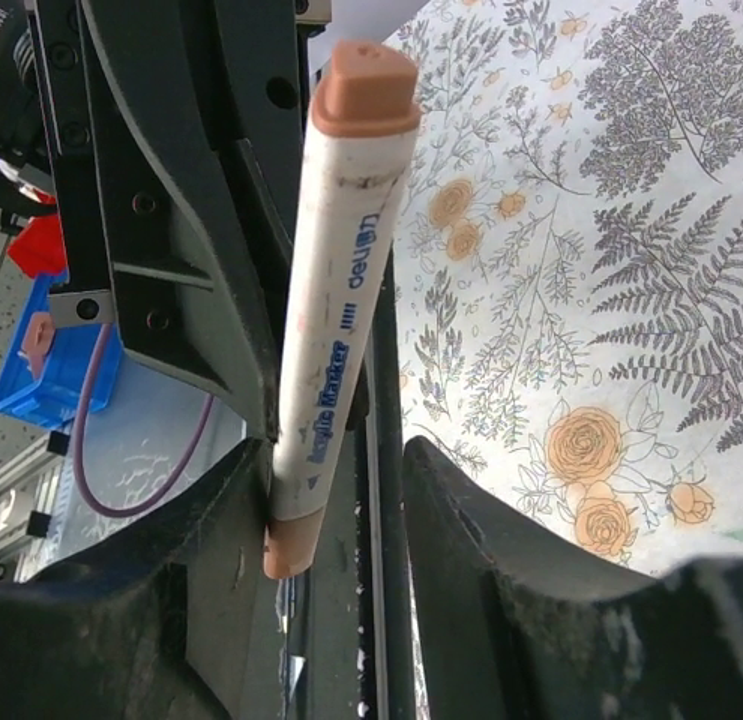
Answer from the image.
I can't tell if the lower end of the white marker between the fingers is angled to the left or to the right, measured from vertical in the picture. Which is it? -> Left.
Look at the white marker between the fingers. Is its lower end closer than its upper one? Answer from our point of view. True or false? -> False.
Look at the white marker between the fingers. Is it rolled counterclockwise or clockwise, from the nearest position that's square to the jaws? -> CW.
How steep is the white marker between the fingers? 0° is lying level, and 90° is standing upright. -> 36 degrees.
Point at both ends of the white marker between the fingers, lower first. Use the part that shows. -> (285, 580) and (375, 43)
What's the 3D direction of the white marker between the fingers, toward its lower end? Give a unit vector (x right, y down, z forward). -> x=-0.17, y=0.70, z=0.69
